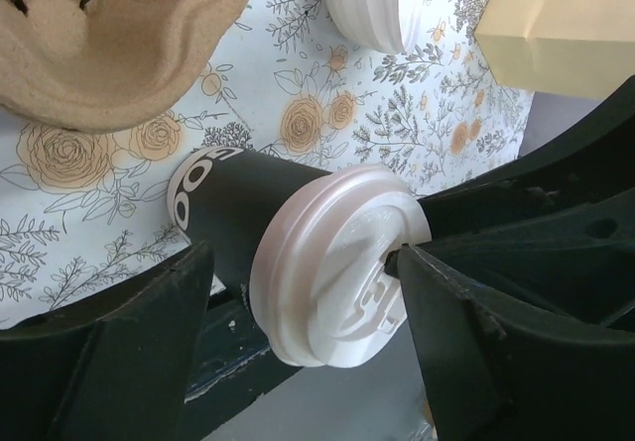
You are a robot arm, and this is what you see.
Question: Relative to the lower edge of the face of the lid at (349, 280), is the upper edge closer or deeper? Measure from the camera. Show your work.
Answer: Normal (right, down, forward): [0.69, 0.30, -0.65]
Result: Closer

